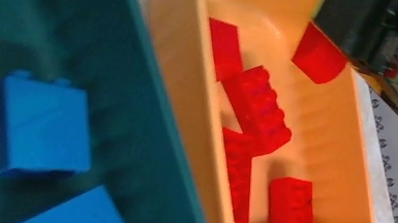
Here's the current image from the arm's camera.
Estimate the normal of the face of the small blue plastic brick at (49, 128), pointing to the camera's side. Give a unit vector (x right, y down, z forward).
(0.62, -0.26, -0.74)
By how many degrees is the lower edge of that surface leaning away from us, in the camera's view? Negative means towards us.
-15
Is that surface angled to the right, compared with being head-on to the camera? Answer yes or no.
yes
